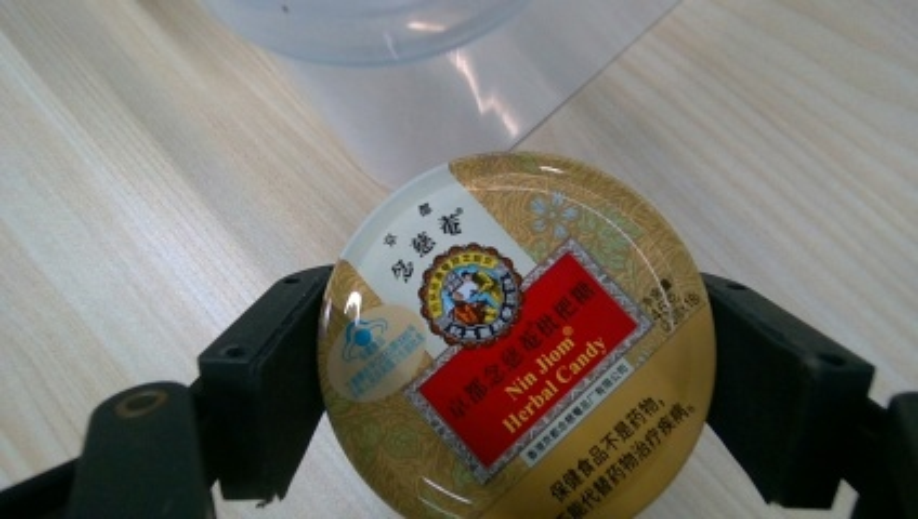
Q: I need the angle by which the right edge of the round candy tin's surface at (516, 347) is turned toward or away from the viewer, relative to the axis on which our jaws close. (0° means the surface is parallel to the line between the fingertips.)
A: Toward the viewer by 2 deg
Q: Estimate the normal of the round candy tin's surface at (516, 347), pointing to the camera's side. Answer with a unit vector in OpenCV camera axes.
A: x=-0.03, y=-0.11, z=-0.99
